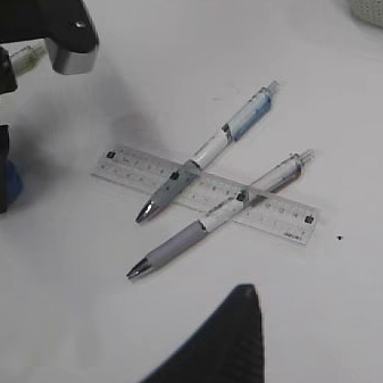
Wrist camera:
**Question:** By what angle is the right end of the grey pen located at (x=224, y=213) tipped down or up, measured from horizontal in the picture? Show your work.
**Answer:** Ends: right (x=313, y=153); left (x=128, y=278)
Result: up by 34°

